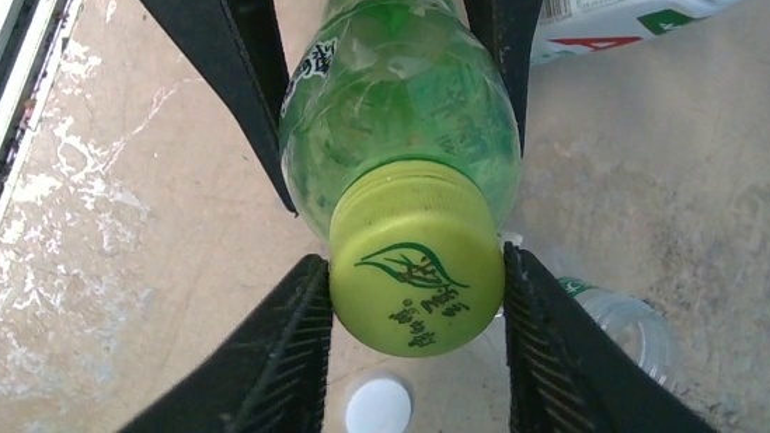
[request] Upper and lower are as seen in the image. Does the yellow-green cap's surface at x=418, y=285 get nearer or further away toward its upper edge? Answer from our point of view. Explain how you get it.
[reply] Normal (right, down, forward): [0.00, 0.56, -0.83]
Result: nearer
